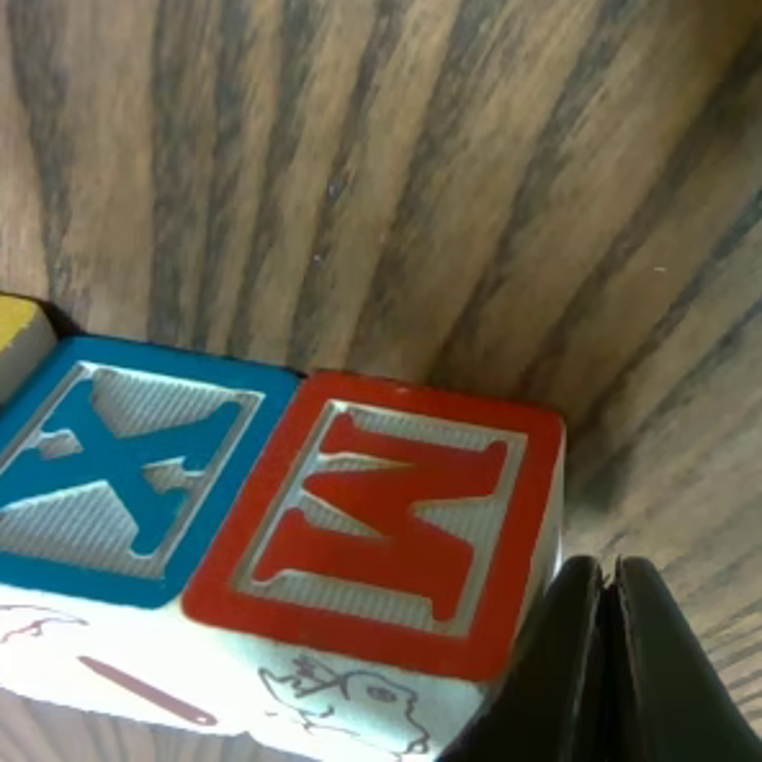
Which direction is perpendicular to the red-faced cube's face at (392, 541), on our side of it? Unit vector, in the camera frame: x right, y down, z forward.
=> [-0.13, -0.63, -0.76]
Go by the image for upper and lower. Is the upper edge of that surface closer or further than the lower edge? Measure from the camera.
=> further
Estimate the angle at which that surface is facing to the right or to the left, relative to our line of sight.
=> left by 8°
